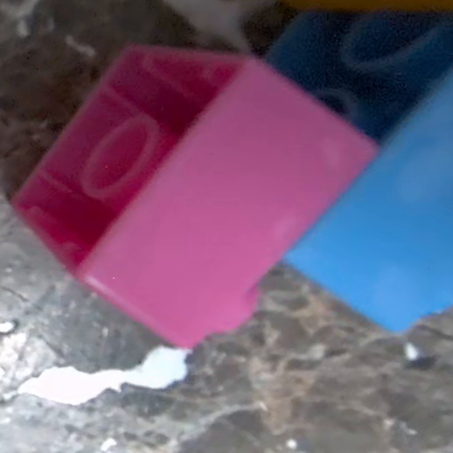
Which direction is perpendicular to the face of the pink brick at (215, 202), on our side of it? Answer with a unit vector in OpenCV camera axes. [0.50, 0.31, -0.81]
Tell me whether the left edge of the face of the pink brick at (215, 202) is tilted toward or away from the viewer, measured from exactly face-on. Toward.
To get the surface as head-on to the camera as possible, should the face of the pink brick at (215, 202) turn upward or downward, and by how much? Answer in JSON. {"turn": "up", "degrees": 19}
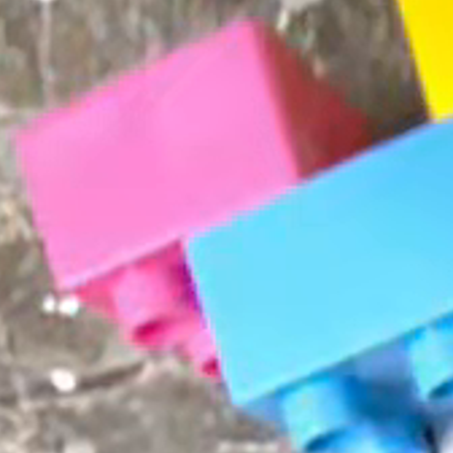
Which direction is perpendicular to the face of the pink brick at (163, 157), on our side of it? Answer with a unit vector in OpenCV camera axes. [-0.45, -0.27, -0.85]
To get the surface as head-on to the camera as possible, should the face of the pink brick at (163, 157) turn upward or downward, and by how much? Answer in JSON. {"turn": "down", "degrees": 20}
